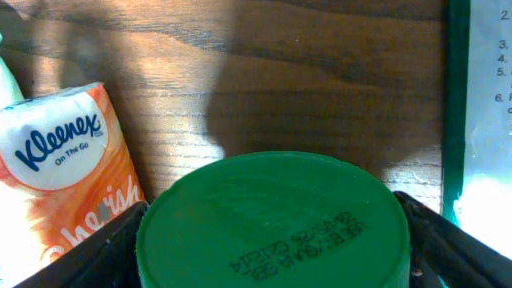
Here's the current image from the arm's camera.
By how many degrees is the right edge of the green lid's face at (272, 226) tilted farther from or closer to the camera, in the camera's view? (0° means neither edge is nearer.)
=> 3° closer to the camera
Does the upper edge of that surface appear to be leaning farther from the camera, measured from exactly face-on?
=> yes
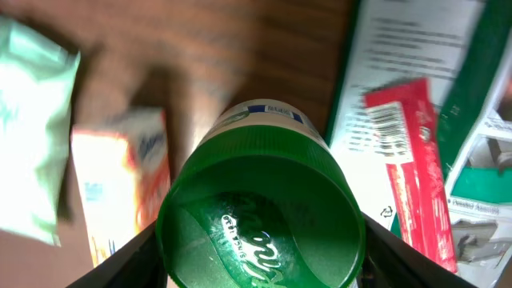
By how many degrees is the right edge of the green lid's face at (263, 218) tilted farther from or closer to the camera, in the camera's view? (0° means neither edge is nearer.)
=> 0°
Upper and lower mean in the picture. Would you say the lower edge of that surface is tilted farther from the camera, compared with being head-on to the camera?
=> yes
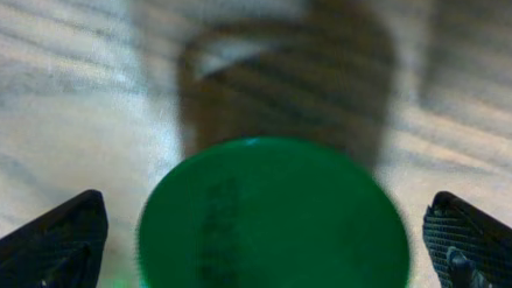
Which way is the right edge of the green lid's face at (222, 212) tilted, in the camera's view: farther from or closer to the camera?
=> closer to the camera
